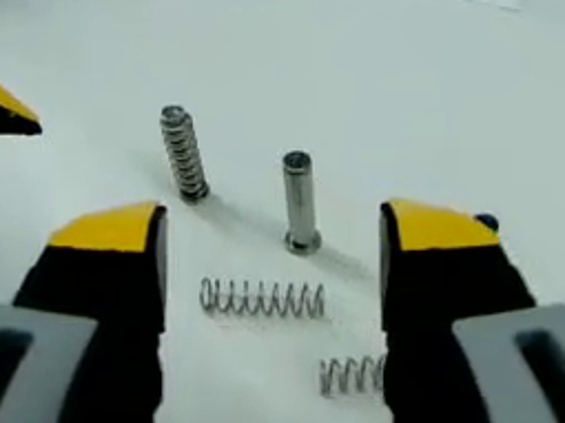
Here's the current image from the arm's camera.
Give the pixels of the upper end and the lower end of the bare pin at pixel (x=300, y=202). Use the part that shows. (x=296, y=151) and (x=303, y=254)
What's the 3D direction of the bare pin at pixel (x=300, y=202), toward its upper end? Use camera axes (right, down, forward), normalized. [-0.07, -0.63, -0.77]
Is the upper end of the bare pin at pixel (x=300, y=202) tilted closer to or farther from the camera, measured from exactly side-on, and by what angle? 51 degrees closer
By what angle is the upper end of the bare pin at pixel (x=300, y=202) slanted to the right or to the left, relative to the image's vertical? 4 degrees left
